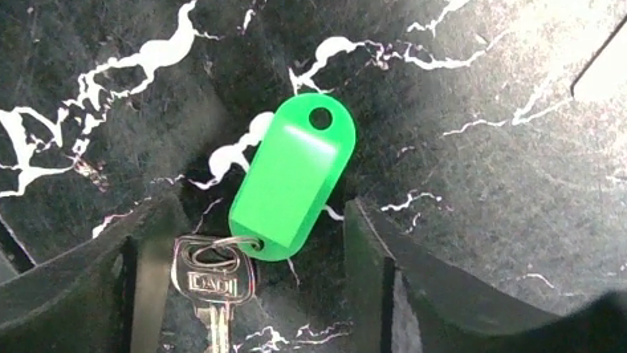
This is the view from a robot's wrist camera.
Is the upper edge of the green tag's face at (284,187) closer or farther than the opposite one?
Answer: Closer.
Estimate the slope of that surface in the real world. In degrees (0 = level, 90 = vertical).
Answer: 1 degree.
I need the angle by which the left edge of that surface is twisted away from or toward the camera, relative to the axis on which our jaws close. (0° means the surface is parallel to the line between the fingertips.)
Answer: Away from the camera by 13 degrees.
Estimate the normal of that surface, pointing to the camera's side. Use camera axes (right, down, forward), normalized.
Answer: x=-0.17, y=0.31, z=-0.94
